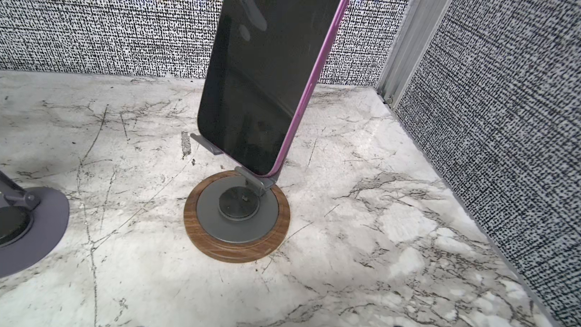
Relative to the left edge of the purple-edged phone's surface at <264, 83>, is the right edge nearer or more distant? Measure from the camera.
nearer
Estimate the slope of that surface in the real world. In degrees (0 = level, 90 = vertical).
65 degrees
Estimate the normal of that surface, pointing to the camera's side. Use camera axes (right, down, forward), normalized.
(-0.43, 0.10, -0.90)
